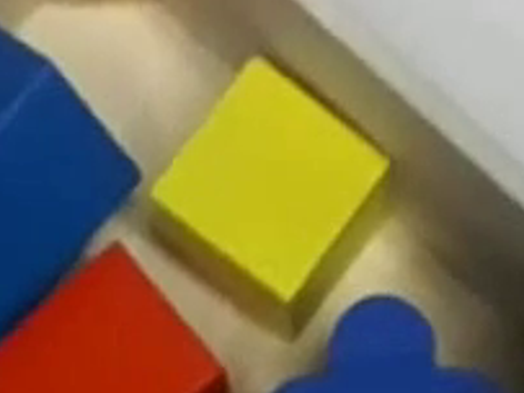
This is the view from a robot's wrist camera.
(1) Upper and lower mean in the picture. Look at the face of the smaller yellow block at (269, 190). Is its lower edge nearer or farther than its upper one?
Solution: nearer
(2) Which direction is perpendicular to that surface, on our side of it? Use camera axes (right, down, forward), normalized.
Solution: (-0.05, -0.30, -0.95)
